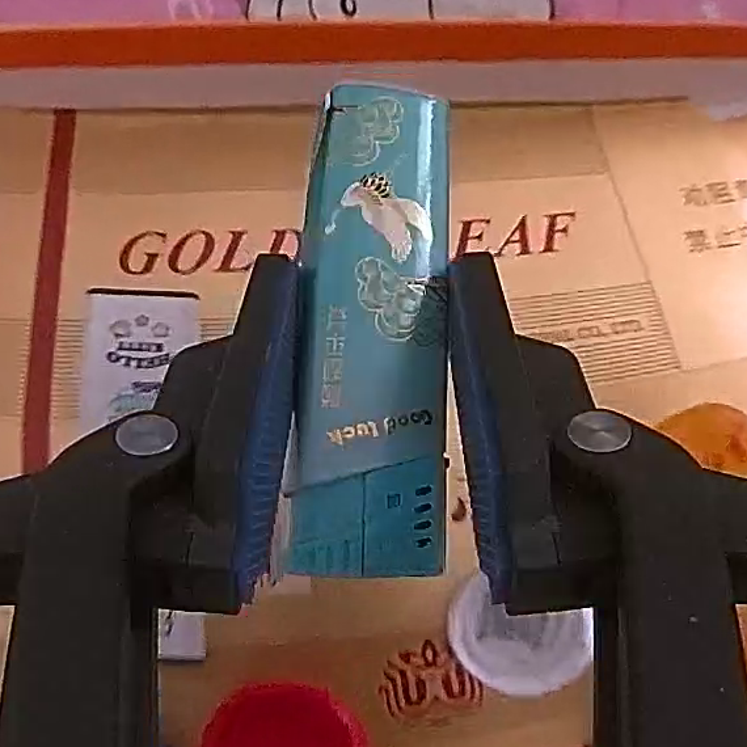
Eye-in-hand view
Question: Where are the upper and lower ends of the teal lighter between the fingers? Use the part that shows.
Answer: [386, 85] and [360, 577]

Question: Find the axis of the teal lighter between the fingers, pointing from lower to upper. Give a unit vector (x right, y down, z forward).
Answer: x=0.05, y=-0.97, z=0.23

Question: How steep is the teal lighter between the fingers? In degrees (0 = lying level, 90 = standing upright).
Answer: 7°

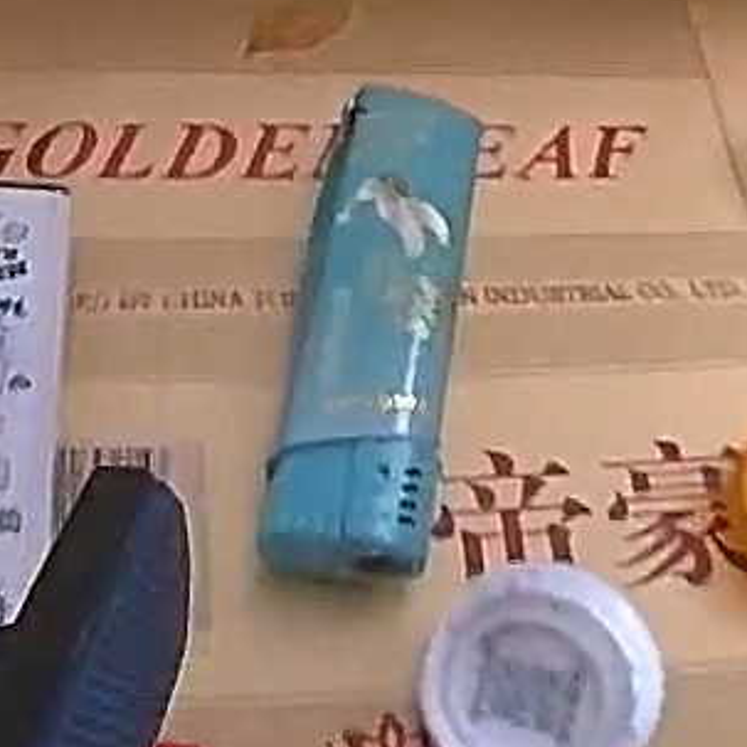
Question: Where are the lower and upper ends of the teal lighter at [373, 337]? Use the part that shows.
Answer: [331, 582] and [417, 91]

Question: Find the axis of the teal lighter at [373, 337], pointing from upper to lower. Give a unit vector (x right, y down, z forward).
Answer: x=-0.14, y=0.83, z=-0.55

